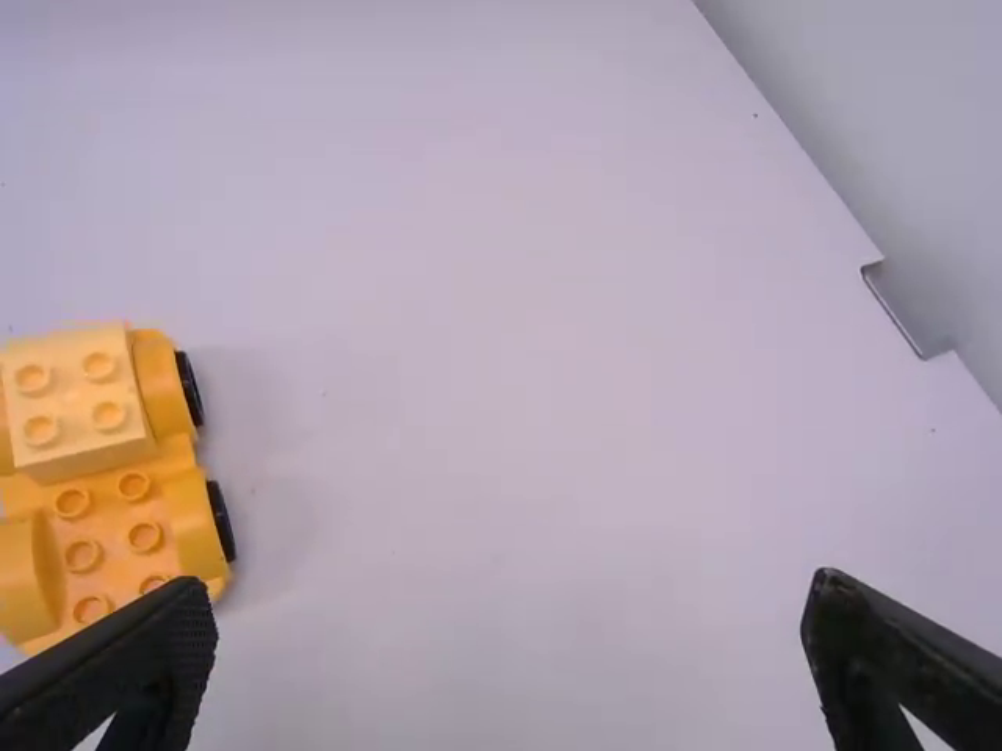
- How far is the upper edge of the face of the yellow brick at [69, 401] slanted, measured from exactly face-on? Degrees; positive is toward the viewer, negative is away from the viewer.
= -21
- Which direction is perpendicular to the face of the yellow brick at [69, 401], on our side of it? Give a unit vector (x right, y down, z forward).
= [0.33, -0.38, -0.86]
